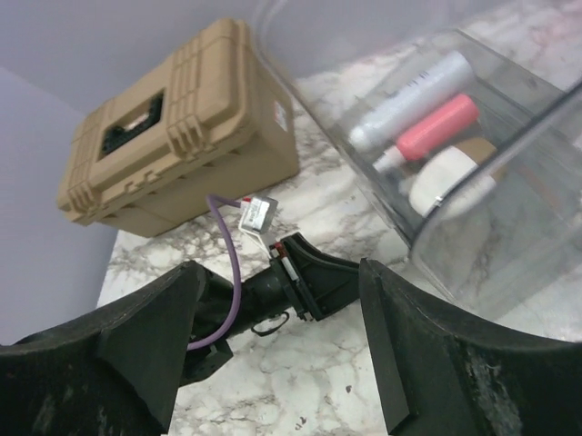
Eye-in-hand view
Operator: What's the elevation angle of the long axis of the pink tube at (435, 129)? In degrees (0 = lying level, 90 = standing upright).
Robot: 0 deg
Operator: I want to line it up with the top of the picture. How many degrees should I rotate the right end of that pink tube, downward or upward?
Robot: turn it 35 deg downward
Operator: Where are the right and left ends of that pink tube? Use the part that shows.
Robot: (473, 102) and (401, 153)
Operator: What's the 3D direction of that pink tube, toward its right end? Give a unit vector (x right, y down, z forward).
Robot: (0.79, -0.55, -0.27)
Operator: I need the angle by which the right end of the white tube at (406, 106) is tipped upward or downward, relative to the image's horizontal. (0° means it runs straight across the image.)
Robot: 36 deg upward
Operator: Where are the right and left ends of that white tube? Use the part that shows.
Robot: (468, 61) and (353, 146)
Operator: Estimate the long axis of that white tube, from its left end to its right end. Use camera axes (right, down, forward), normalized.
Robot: (0.78, -0.56, -0.28)
